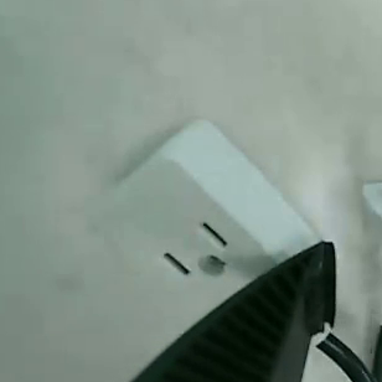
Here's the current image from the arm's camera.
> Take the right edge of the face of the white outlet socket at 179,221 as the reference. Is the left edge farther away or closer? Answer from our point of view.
farther away
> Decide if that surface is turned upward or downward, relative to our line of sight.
down
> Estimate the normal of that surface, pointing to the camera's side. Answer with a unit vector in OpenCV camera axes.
[-0.45, 0.46, -0.77]
